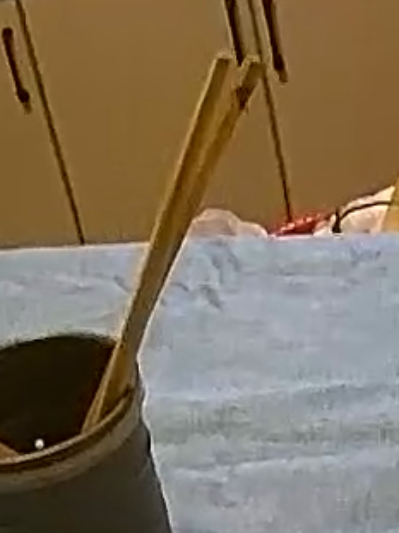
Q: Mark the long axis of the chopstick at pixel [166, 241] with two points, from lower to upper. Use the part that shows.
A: [94, 430] and [241, 54]
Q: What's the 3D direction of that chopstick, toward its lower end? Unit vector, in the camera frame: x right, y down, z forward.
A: x=-0.36, y=0.90, z=0.24
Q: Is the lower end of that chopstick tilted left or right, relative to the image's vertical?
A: left
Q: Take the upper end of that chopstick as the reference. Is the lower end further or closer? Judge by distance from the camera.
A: further
